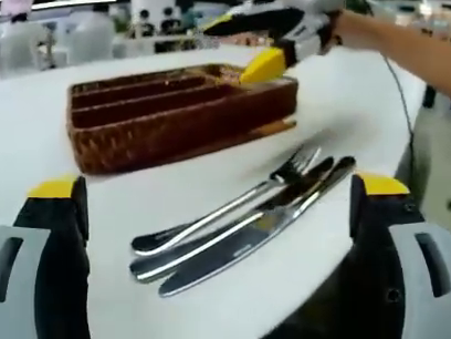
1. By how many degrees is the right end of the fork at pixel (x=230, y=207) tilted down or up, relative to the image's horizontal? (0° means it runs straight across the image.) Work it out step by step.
Ends: right (x=319, y=147); left (x=133, y=251)
Result: up by 29°
